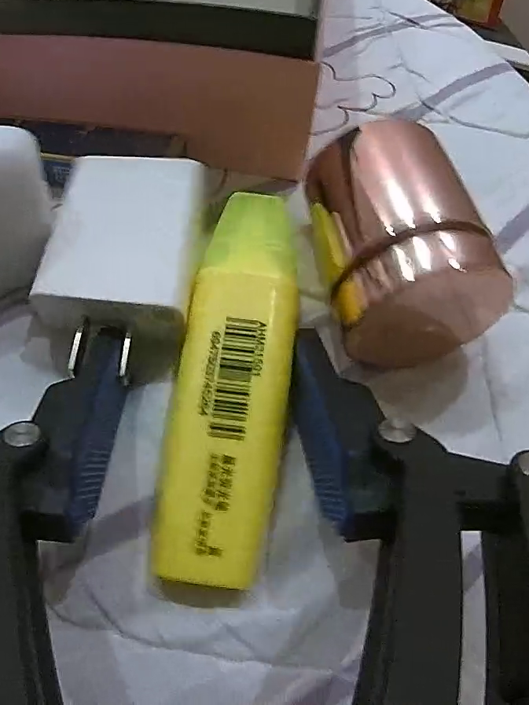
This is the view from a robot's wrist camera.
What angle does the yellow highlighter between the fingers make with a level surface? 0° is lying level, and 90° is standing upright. 8 deg.
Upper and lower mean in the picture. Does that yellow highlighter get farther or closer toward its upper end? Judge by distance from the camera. Farther.
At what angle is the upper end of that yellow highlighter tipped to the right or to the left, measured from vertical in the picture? Right by 8 deg.
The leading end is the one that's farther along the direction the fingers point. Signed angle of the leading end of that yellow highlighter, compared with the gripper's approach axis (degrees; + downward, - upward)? -40
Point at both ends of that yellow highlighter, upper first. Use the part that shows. (x=255, y=194) and (x=202, y=585)
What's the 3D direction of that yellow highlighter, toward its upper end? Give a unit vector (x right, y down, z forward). (0.09, -0.93, 0.34)
